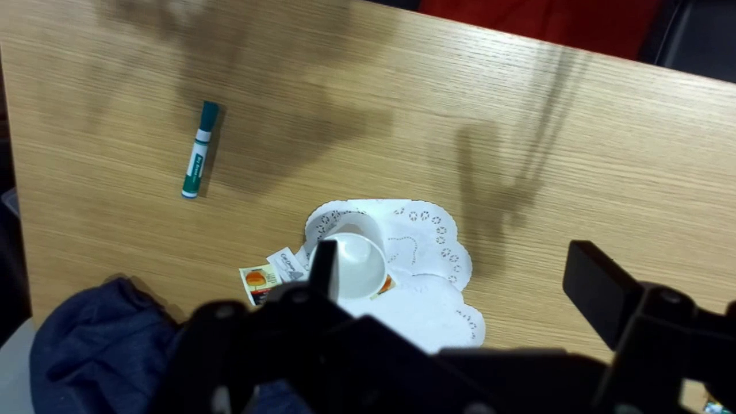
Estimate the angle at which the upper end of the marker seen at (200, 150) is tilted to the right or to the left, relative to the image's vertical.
Right by 14°.
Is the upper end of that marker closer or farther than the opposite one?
Closer.
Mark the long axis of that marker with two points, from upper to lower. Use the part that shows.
(212, 102) and (187, 198)
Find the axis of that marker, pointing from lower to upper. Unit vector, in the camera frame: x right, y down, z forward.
x=0.37, y=-0.86, z=-0.35
